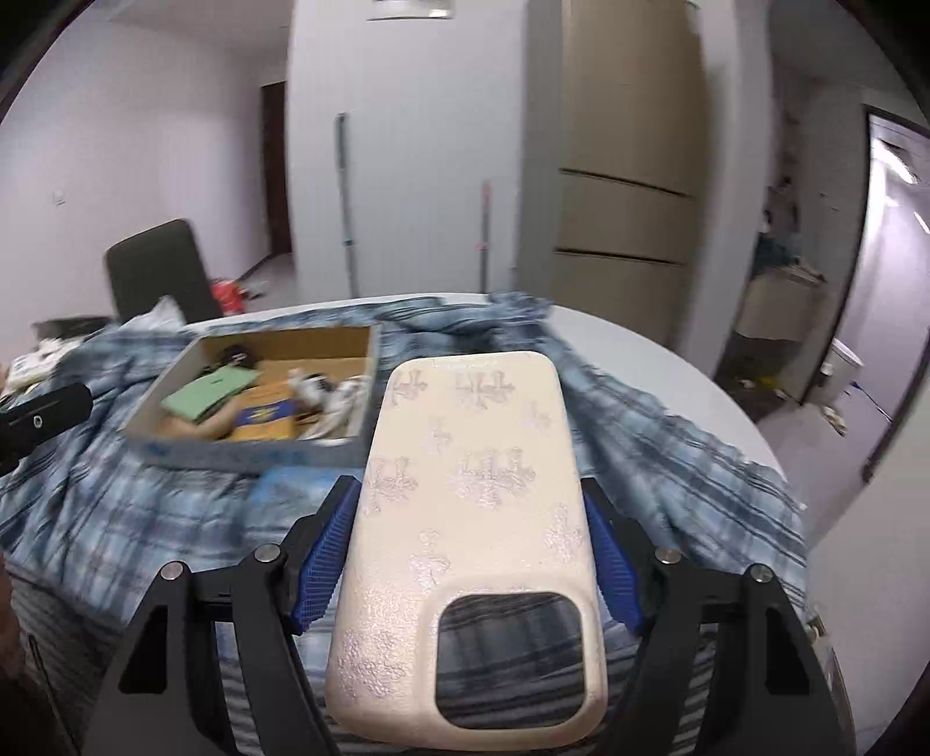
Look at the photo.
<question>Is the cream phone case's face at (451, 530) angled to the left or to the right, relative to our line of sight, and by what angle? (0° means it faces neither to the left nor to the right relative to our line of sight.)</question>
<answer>Left by 6°.</answer>
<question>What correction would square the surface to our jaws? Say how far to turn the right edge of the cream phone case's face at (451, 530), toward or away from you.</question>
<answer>Turn it away from me by 4°.</answer>
